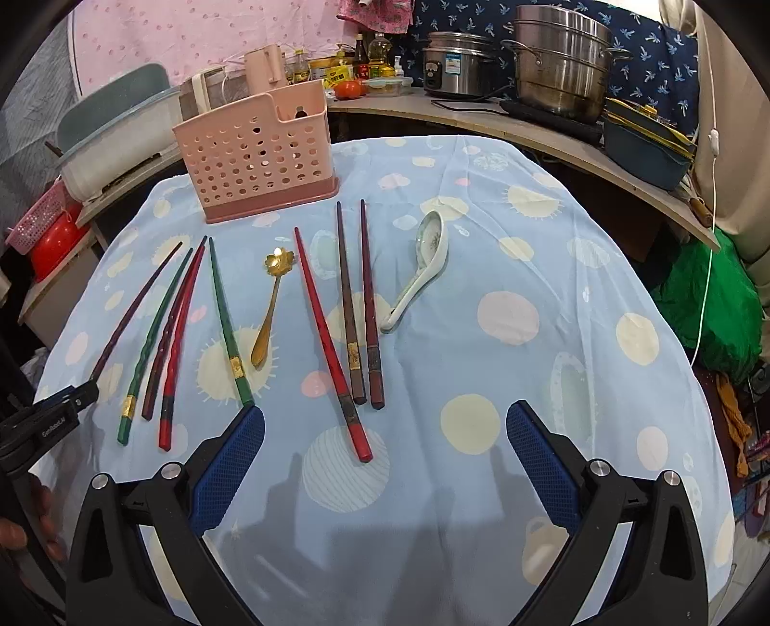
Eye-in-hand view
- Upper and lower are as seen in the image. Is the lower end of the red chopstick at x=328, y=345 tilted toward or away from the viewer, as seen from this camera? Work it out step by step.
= Ends: lower x=368, y=462; upper x=295, y=227
Axis, upper to lower (right, down, forward): [0.35, 0.67, -0.66]
Result: Toward.
